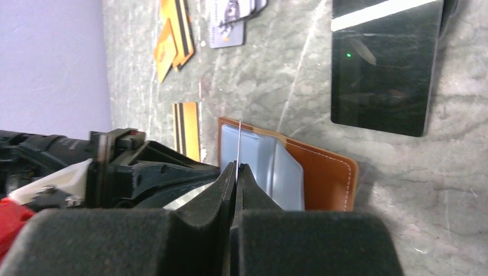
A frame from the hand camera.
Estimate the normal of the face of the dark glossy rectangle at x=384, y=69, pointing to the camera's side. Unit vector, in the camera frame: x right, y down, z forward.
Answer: (-0.78, 0.20, -0.59)
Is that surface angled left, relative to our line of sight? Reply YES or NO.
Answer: YES
